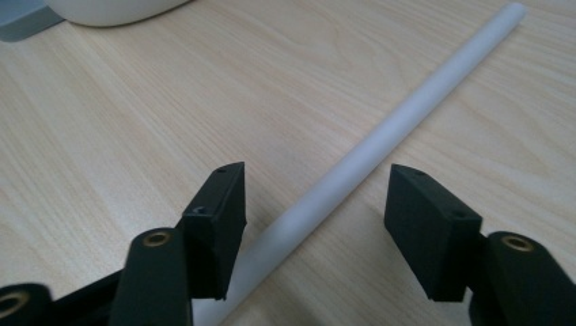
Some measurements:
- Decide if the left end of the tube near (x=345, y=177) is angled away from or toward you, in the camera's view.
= toward me
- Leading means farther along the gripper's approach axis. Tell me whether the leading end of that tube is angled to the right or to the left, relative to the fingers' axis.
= to the right
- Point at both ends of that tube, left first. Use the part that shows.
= (x=194, y=323) and (x=521, y=5)
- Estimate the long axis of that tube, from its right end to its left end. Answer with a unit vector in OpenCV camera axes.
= [-0.71, 0.62, -0.33]
